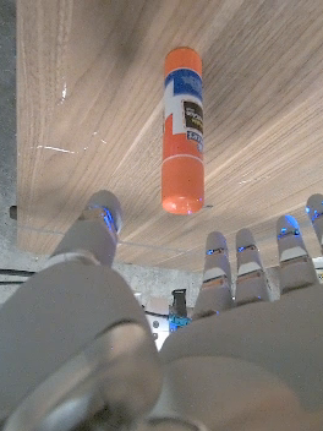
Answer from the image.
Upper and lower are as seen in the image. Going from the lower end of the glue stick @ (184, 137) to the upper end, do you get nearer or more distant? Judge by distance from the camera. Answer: More distant.
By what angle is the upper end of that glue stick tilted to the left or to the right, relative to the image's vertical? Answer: 1 degree to the right.
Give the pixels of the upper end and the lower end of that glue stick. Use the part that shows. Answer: (186, 48) and (182, 213)
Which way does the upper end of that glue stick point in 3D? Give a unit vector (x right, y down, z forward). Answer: [0.05, -0.95, 0.32]
